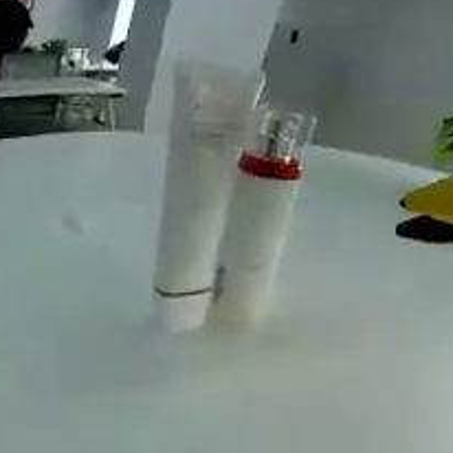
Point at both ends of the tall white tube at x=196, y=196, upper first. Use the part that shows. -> x=226, y=65 and x=175, y=331
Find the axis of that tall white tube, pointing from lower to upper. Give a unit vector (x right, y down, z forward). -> [0.18, -0.93, -0.32]
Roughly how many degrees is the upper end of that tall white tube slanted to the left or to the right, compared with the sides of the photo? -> to the right by 11°
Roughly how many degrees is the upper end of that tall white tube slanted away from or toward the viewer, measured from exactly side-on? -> toward the viewer by 17°
